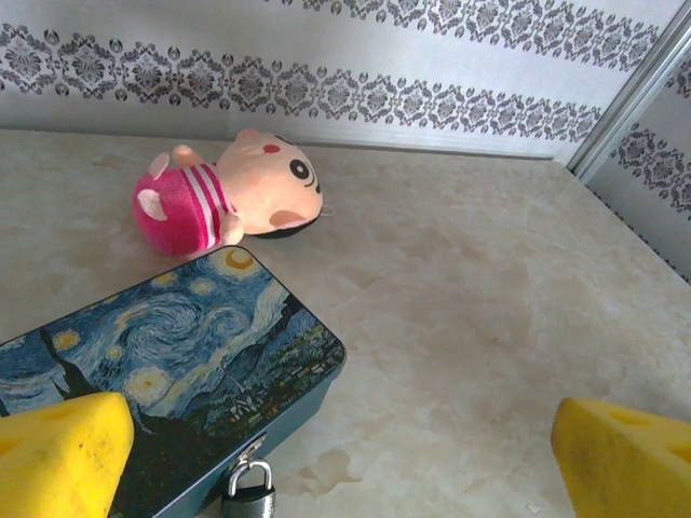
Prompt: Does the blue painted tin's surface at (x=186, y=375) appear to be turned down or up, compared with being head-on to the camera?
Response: up

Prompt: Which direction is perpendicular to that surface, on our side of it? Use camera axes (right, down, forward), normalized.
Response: x=0.26, y=-0.69, z=-0.68

